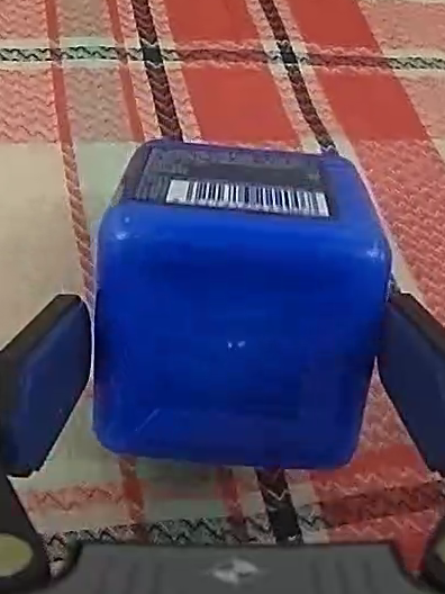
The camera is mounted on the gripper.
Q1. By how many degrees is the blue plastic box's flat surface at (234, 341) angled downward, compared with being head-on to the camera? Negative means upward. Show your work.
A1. Normal (right, down, forward): [-0.02, 0.46, -0.89]
Result: 30

